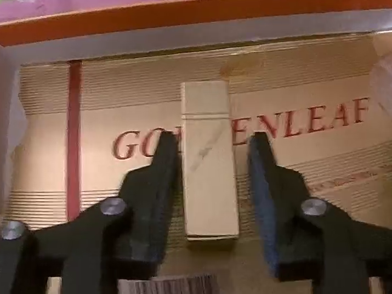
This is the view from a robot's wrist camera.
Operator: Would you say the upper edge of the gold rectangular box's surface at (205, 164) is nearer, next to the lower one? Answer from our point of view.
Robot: No.
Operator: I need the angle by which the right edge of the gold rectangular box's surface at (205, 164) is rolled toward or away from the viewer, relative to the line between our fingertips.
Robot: 3 degrees away.
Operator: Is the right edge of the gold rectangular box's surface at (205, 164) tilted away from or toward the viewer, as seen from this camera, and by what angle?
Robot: 3 degrees away.
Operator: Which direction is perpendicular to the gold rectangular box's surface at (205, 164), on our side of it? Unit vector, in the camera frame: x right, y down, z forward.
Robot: x=0.02, y=-0.33, z=-0.94
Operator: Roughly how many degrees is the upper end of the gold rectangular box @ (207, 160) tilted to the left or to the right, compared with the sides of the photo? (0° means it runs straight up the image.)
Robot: 0 degrees.
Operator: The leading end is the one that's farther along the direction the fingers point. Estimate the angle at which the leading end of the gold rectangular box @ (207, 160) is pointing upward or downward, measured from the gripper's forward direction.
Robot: 40 degrees up.
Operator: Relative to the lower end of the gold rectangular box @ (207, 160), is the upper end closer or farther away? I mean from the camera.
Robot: Farther away.
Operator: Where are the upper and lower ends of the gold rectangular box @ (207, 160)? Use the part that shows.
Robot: (207, 80) and (208, 241)
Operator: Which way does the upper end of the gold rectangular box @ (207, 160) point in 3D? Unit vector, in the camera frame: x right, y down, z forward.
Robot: x=0.01, y=-0.94, z=0.33
